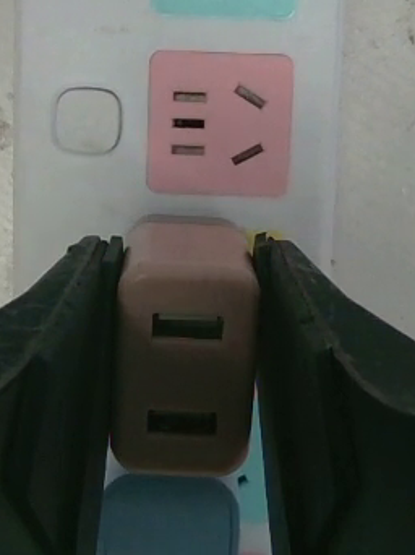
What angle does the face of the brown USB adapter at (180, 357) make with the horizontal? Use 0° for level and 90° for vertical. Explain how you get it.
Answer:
Normal (right, down, forward): x=0.06, y=0.27, z=-0.96
Up: x=0.02, y=0.26, z=-0.97
Result: 3°
